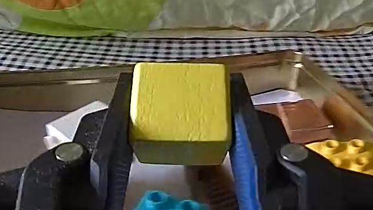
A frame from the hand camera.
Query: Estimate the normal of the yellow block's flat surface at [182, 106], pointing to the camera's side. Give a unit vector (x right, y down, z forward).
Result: (0.03, -0.32, -0.95)
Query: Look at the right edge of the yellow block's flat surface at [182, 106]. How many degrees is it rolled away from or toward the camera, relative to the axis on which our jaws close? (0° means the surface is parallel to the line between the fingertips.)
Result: 0°
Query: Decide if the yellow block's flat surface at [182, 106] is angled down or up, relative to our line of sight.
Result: up
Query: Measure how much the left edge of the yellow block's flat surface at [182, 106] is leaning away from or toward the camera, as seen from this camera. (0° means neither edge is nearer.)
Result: toward the camera by 1°
